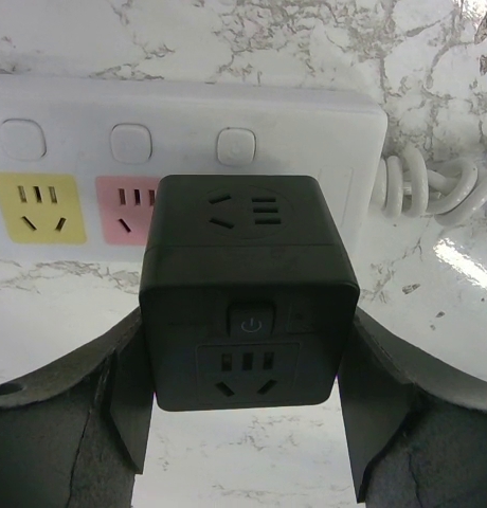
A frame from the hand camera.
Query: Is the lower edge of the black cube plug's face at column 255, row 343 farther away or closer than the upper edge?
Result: farther away
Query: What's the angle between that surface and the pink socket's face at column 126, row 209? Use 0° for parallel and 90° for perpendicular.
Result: 2 degrees
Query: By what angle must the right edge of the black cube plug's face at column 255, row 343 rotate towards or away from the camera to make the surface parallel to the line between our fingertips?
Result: turn it 4 degrees towards the camera
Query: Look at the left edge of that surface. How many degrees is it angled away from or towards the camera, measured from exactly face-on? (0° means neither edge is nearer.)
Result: 6 degrees towards
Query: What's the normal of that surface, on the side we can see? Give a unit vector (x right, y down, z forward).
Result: x=0.05, y=0.58, z=-0.81
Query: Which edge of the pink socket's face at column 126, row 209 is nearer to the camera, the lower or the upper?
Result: upper
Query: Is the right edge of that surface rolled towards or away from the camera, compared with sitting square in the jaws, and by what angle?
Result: 3 degrees away
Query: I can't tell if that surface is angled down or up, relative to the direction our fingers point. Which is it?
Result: up
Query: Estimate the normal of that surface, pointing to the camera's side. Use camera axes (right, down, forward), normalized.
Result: x=0.03, y=0.56, z=-0.82
